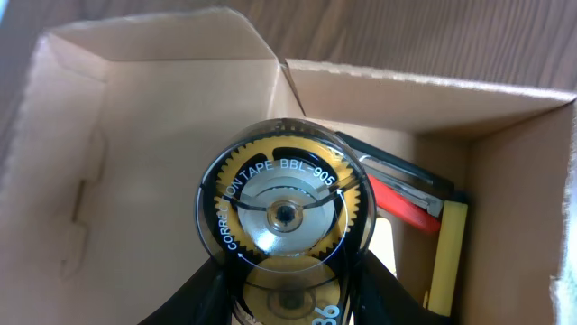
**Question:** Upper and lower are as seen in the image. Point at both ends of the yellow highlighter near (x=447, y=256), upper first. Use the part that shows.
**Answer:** (x=456, y=202) and (x=438, y=314)

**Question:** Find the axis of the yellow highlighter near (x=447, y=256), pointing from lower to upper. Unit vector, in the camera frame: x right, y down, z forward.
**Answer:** x=0.20, y=-0.98, z=0.08

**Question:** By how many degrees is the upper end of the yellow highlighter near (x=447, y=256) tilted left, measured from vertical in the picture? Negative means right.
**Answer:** -9

